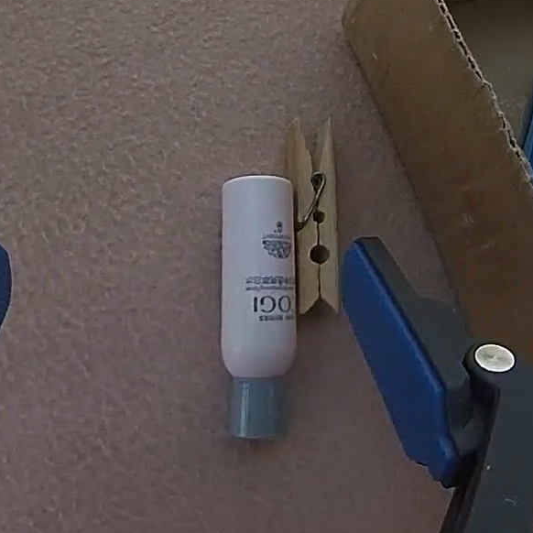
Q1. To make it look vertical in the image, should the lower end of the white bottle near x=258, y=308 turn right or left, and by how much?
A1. turn it 2° right

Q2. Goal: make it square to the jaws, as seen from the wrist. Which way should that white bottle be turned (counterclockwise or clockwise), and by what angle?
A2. turn it 3° counterclockwise

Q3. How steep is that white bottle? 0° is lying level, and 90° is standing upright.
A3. 8°

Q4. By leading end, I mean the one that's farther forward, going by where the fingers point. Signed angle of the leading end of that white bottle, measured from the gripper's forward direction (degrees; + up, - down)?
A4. 56

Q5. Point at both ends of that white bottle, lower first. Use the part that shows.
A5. x=251, y=439 and x=261, y=176

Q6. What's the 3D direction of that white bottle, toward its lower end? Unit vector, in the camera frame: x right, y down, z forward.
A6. (-0.02, 1.00, -0.02)

